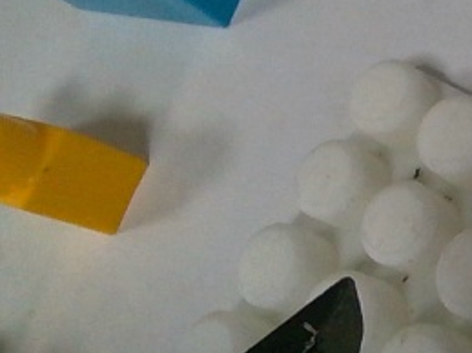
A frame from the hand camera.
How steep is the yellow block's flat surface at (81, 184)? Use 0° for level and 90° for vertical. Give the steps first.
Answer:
Normal (right, down, forward): x=0.71, y=0.27, z=-0.65
Up: x=-0.63, y=-0.32, z=-0.71
Result: 86 deg.
